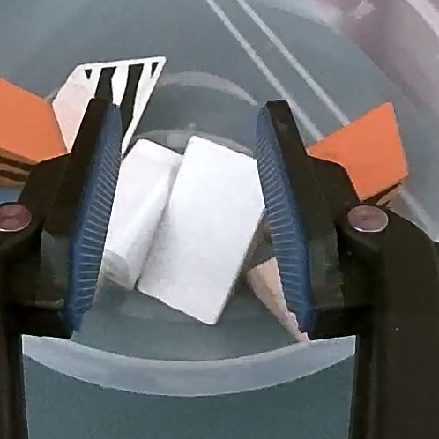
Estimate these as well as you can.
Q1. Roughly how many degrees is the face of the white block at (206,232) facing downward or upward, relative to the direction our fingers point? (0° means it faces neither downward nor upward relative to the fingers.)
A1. Up by 26 degrees

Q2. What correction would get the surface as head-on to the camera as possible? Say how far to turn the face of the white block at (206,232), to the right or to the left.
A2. Turn it right by 6 degrees

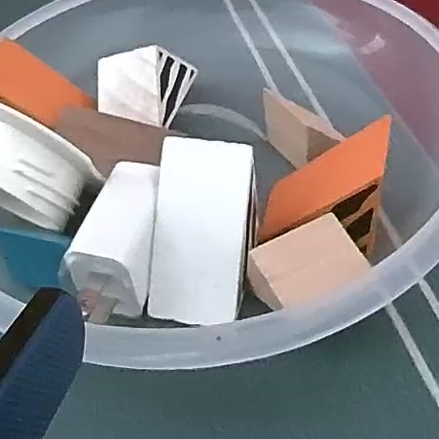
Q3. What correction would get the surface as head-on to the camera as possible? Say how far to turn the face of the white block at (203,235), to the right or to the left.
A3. Turn it right by 8 degrees

